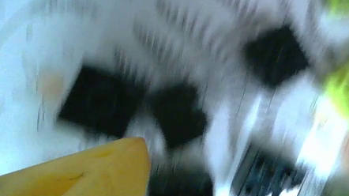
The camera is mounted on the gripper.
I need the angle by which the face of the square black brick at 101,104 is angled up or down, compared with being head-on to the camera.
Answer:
Down by 6°.
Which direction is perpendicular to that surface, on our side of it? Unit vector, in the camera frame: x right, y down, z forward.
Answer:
[-0.02, 0.10, -1.00]
